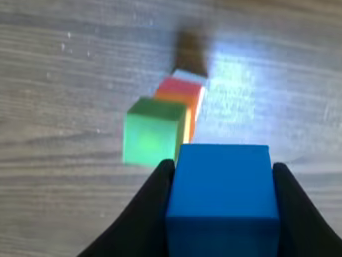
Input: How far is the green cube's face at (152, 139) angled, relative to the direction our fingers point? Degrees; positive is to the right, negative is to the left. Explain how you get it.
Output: Normal (right, down, forward): x=-0.28, y=0.38, z=-0.88
Fingers: x=0.15, y=-0.60, z=0.79
Result: -7
